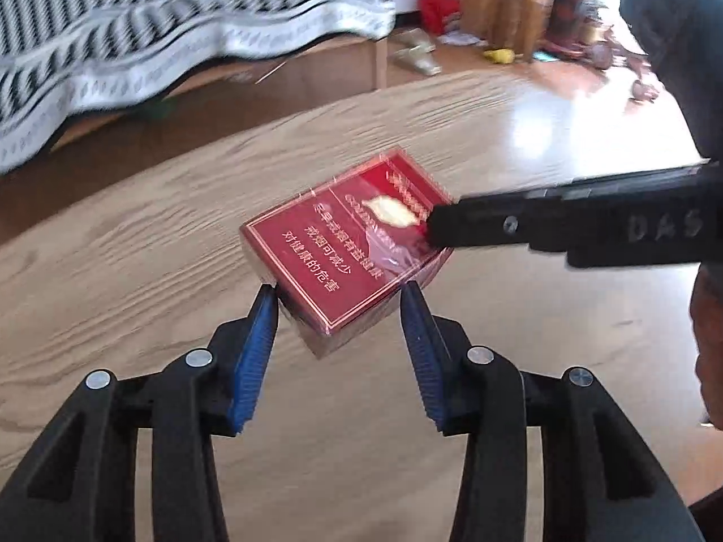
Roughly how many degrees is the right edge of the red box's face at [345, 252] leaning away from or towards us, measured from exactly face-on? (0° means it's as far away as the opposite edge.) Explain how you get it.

Normal (right, down, forward): [0.17, -0.49, -0.86]
Result: 9 deg away

